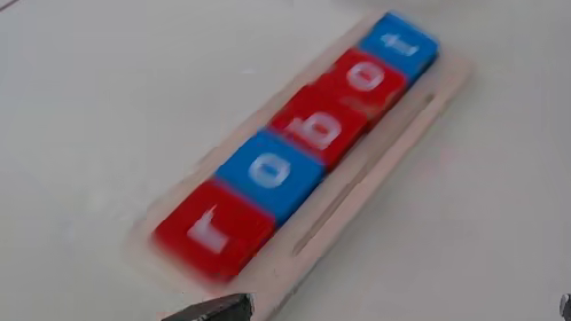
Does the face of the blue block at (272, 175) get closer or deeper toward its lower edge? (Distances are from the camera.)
Closer
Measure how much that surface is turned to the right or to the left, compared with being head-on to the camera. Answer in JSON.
{"direction": "none", "degrees": 0}
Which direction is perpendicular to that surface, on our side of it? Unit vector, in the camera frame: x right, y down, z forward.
x=0.02, y=-0.62, z=-0.78
